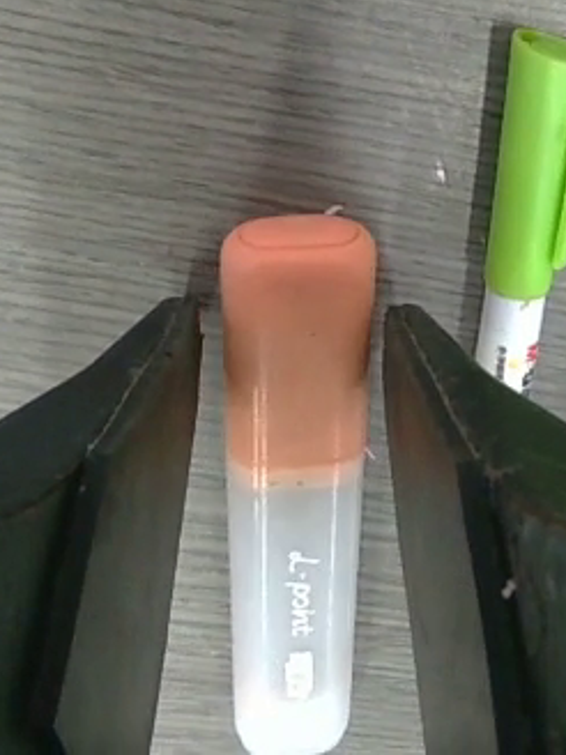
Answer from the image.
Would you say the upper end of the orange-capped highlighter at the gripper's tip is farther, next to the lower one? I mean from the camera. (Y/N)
N
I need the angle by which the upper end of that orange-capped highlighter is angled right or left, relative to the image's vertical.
0 degrees.
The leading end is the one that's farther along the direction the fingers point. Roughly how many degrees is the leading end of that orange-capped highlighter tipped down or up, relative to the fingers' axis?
66 degrees up.
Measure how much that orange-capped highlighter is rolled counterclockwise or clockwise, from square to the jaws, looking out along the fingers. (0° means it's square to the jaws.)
0 degrees.
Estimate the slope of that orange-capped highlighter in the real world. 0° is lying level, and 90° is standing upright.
3 degrees.
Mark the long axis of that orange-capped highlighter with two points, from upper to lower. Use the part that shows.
293,217 and 293,754
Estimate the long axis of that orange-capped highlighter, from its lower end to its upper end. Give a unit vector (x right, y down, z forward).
(-0.01, -0.81, -0.59)
